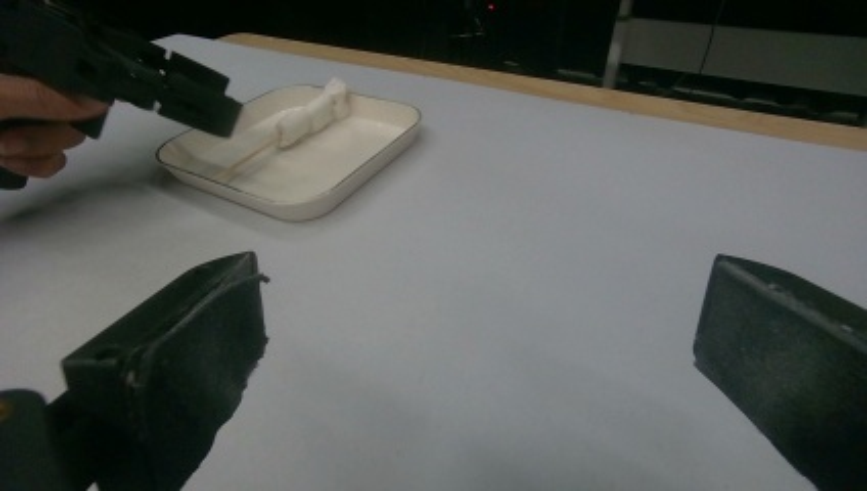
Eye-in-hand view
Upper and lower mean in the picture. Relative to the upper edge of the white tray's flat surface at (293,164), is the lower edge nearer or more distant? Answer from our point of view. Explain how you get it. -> Normal (right, down, forward): (-0.03, -0.76, -0.65)
Result: Nearer.
